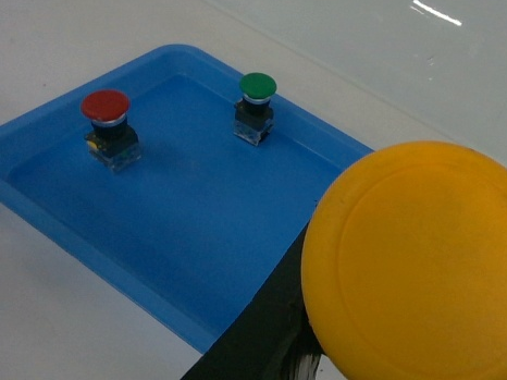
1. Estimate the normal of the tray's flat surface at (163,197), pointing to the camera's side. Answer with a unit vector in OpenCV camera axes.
(0.08, -0.60, -0.79)
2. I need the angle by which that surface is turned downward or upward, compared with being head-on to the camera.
37 degrees up
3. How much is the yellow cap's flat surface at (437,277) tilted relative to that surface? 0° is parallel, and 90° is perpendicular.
29 degrees
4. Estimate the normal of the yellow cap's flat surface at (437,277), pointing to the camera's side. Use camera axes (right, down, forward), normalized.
(-0.22, -0.24, -0.95)
